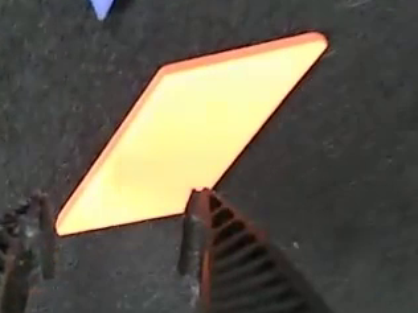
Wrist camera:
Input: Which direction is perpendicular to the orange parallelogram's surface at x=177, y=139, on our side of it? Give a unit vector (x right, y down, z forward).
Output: (0.22, 0.48, -0.85)
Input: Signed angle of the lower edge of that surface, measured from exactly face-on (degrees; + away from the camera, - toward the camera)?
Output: 28
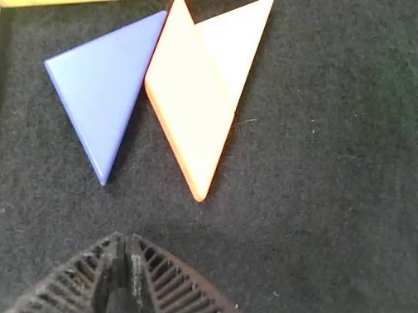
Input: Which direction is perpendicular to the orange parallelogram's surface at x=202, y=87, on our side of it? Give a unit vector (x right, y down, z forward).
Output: (0.32, -0.14, -0.94)
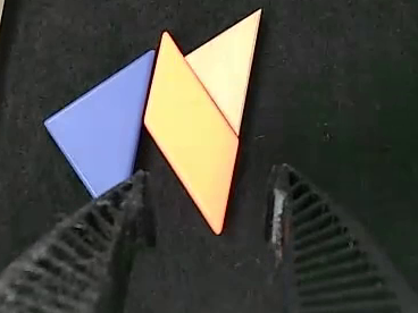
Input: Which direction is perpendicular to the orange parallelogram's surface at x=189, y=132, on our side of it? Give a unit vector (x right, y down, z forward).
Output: (0.09, -0.04, -1.00)
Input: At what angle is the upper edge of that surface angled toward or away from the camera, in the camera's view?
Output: away by 5 degrees
